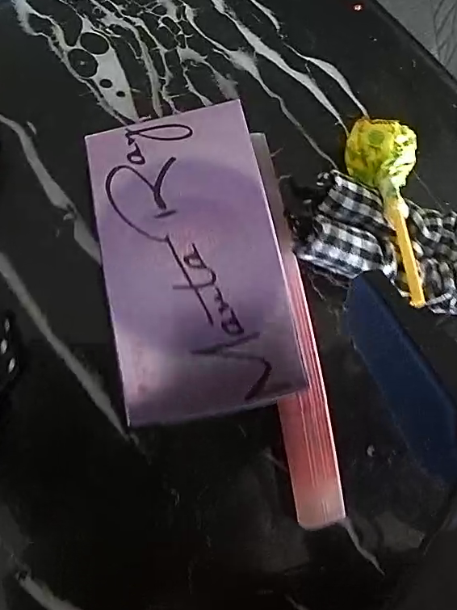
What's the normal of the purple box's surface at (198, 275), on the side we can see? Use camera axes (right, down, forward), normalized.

x=-0.02, y=-0.07, z=-1.00

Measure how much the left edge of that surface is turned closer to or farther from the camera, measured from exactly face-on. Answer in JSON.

{"direction": "farther", "degrees": 4}

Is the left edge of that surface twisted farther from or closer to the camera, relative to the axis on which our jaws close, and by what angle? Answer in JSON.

{"direction": "farther", "degrees": 10}

